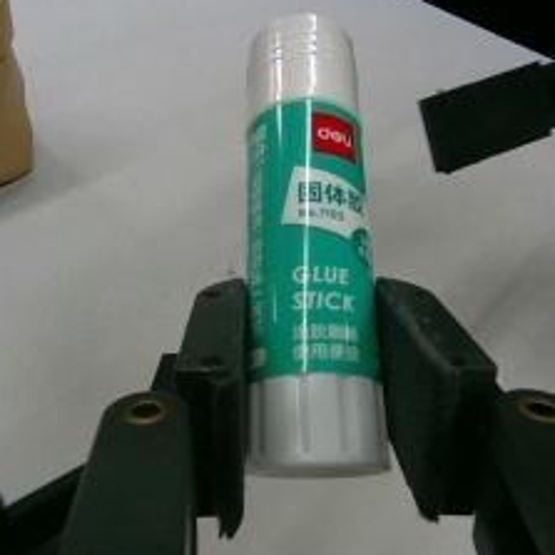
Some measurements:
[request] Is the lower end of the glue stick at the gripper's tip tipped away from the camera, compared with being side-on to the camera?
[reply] No.
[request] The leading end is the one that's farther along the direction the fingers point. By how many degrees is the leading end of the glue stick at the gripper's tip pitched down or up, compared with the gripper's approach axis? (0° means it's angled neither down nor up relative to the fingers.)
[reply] 50 deg up.
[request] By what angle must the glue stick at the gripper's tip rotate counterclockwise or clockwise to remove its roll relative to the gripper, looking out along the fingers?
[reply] Turn it 2 deg clockwise.
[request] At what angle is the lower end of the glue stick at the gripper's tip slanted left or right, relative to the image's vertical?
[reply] 3 deg right.
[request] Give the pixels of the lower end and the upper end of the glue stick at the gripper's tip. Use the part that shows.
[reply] (322, 476) and (296, 15)
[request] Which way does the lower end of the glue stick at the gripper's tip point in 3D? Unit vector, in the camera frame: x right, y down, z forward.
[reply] (0.03, 0.93, -0.37)
